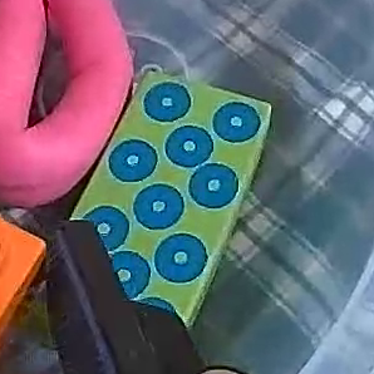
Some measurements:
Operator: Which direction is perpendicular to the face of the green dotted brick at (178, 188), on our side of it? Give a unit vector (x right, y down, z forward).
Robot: x=-0.01, y=-0.51, z=-0.86
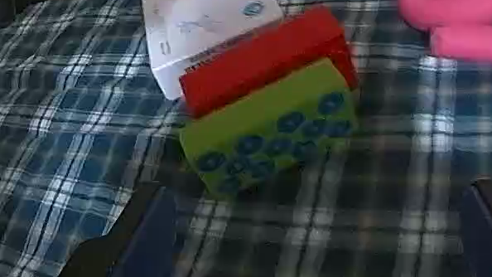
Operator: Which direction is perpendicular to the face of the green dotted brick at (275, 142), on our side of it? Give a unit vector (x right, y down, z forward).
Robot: x=0.30, y=0.67, z=-0.67
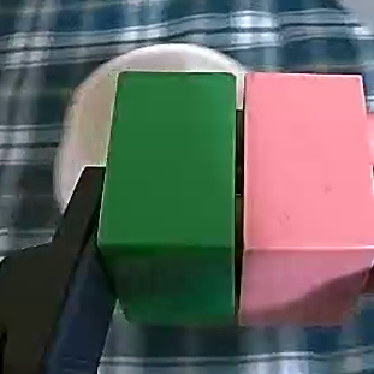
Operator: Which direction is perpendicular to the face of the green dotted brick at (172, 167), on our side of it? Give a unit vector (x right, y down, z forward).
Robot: x=-0.12, y=-0.51, z=-0.85
